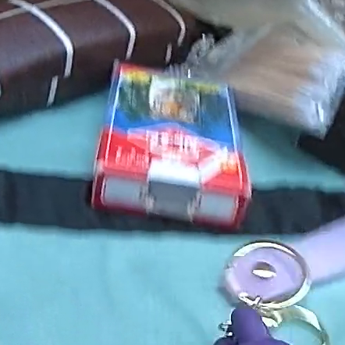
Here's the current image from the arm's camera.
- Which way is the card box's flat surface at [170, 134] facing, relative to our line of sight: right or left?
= right
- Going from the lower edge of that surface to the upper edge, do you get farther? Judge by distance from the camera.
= yes
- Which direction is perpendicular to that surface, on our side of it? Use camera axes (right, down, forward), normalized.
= x=0.21, y=-0.80, z=-0.56
